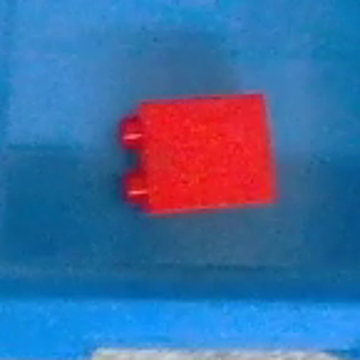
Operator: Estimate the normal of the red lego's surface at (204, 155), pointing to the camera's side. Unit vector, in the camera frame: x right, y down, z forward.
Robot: [0.12, -0.01, -0.99]
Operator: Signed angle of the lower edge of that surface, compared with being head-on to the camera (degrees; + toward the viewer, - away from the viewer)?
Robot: 2
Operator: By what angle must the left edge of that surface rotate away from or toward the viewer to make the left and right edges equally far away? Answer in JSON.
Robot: {"turn": "away", "degrees": 8}
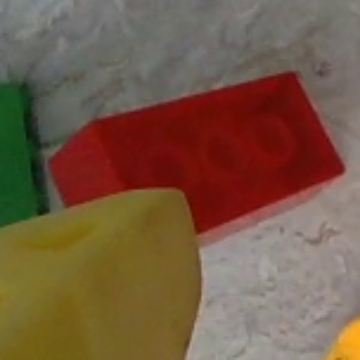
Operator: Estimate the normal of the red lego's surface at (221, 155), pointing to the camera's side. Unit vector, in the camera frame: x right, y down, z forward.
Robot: [0.52, -0.41, -0.75]
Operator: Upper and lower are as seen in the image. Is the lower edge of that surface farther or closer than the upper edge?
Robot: closer
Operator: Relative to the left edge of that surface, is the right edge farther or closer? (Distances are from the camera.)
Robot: farther
